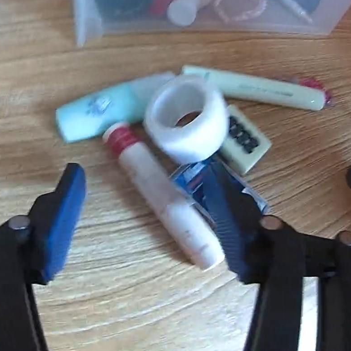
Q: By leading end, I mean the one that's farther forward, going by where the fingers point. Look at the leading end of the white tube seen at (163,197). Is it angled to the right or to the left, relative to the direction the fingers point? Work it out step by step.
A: Ends: upper (111,127); lower (217,264)
Axis, lower to upper (right, down, forward): x=-0.61, y=-0.78, z=0.12
Fingers: x=-0.11, y=-0.51, z=0.85
Result: To the left
